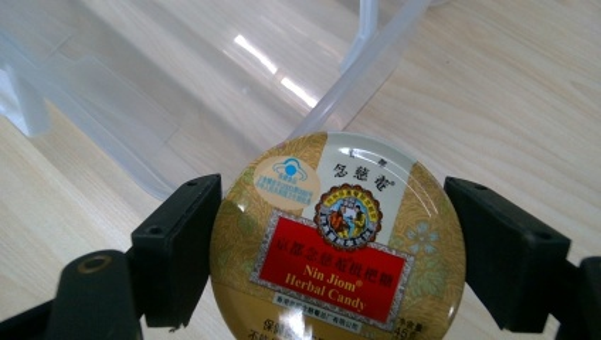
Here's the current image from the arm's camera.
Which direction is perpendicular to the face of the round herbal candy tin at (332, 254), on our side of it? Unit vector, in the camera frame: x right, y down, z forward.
[-0.06, -0.08, -0.99]
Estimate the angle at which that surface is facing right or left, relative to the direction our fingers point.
left by 4 degrees
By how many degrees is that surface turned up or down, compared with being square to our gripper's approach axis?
up by 23 degrees
